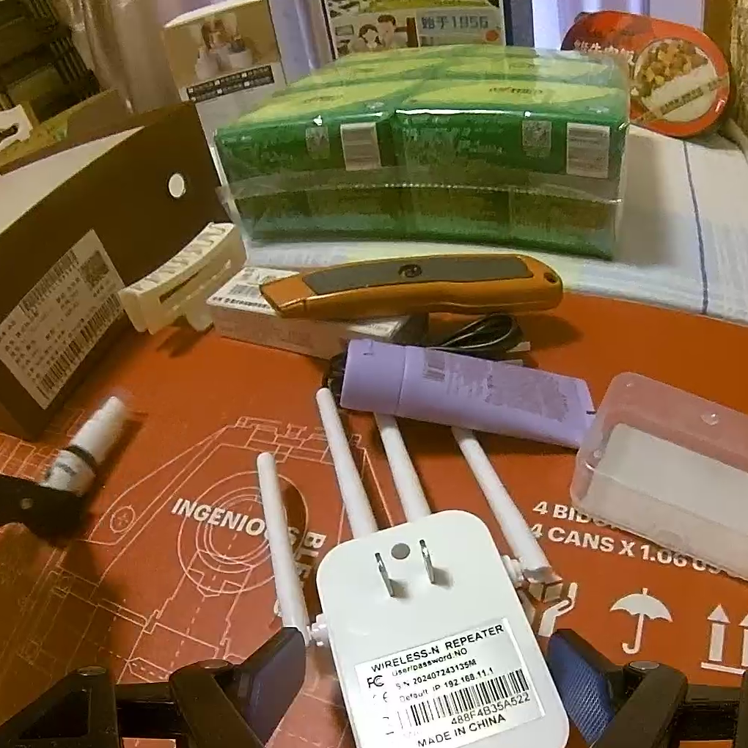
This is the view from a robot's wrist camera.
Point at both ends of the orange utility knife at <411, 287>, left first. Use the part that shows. <261, 301> and <562, 283>
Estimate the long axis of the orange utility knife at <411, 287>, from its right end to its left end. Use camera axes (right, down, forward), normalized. [-0.99, 0.07, 0.08]
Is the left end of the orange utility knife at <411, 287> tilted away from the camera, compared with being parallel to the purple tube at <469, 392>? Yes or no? Yes.
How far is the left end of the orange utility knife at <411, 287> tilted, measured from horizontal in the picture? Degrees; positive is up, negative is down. -3
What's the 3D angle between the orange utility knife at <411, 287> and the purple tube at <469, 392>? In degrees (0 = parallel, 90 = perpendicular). 18°.
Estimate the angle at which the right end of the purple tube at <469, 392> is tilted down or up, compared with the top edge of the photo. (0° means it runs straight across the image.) Down by 10°.
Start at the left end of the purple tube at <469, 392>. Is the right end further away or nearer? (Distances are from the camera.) Further away.
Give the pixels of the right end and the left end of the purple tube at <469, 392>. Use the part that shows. <593, 416> and <343, 372>
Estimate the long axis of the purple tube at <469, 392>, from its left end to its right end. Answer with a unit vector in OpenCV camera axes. [0.98, 0.15, 0.14]
